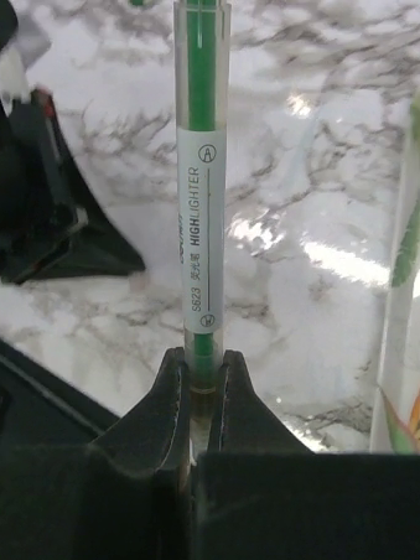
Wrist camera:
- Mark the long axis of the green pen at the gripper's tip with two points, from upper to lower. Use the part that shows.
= (x=201, y=0) and (x=204, y=394)
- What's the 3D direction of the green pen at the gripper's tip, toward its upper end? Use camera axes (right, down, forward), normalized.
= x=0.00, y=-0.85, z=-0.52
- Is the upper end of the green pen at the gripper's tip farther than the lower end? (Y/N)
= N
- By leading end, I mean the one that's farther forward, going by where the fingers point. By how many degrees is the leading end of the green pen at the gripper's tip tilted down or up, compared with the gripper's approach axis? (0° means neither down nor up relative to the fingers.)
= up by 74 deg
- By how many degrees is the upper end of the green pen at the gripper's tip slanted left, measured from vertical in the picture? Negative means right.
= 0
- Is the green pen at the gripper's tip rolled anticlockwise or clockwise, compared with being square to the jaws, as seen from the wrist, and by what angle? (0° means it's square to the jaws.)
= clockwise by 2 deg
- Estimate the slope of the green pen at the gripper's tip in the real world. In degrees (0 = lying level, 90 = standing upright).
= 38 deg
